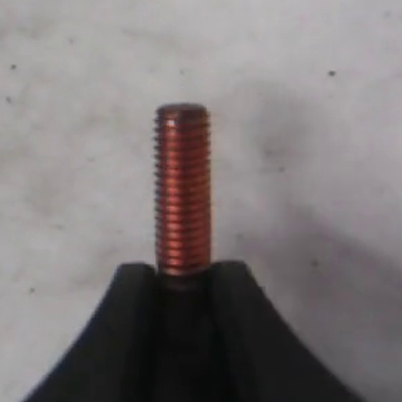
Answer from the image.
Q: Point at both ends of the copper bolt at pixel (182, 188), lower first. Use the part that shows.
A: (184, 276) and (181, 103)
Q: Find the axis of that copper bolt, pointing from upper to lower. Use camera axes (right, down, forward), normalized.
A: x=0.01, y=0.98, z=0.22
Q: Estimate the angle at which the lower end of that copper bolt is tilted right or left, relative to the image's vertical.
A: Right by 1 degree.
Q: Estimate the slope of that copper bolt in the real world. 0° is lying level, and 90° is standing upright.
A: 8 degrees.
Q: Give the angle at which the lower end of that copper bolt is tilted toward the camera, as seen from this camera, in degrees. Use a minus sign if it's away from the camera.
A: -12
